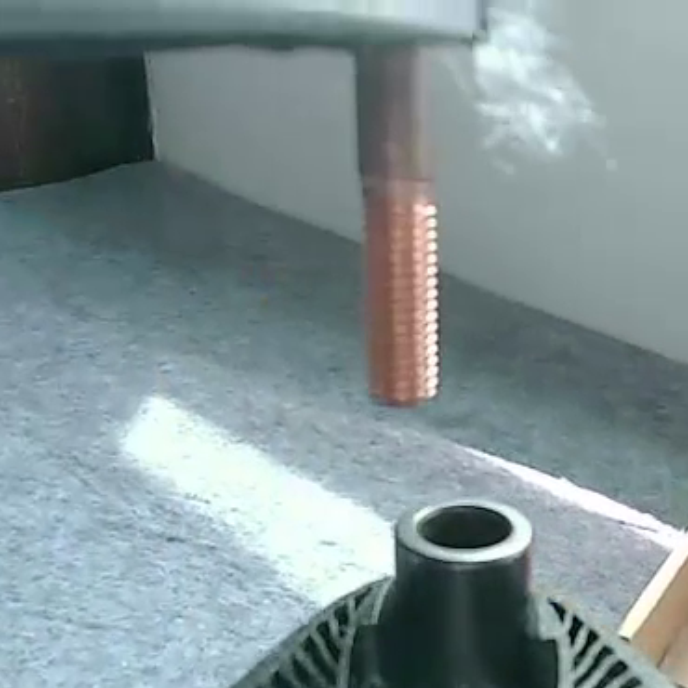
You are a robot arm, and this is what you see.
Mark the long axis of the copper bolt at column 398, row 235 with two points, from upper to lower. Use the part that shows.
column 389, row 47 and column 406, row 404
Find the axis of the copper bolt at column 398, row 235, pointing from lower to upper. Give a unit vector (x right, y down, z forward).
(-0.05, -0.99, -0.13)
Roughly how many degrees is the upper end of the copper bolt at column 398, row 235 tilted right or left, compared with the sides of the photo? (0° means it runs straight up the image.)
3° left
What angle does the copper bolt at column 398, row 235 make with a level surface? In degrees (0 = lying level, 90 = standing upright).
71°
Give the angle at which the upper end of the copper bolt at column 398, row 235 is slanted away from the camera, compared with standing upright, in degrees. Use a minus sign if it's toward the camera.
18
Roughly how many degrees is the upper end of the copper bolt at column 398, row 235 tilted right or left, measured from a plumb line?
5° left
